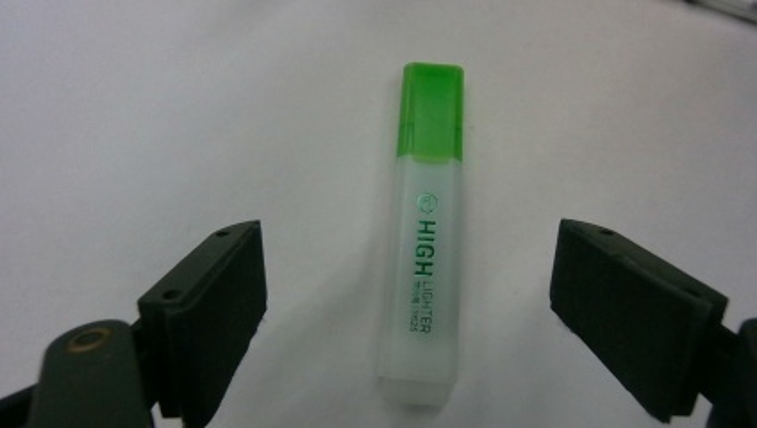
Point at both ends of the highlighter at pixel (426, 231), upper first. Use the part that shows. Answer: (436, 63) and (417, 405)
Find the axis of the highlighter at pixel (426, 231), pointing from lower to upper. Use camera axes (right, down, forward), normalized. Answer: [0.09, -0.96, 0.26]
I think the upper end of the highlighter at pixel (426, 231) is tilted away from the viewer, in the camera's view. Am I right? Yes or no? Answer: yes
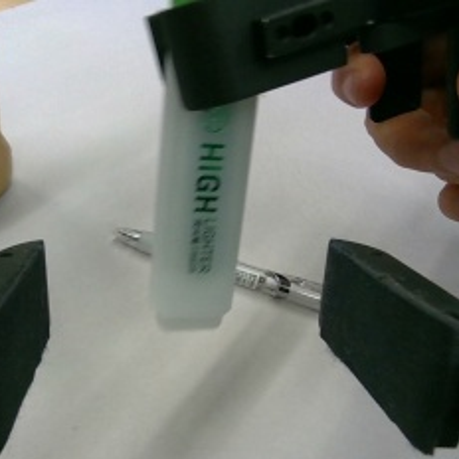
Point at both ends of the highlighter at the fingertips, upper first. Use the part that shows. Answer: (219, 63) and (183, 332)
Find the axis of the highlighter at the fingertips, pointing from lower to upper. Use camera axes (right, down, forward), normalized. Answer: [0.15, -0.94, -0.31]
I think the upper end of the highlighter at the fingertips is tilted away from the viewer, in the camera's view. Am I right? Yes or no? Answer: no
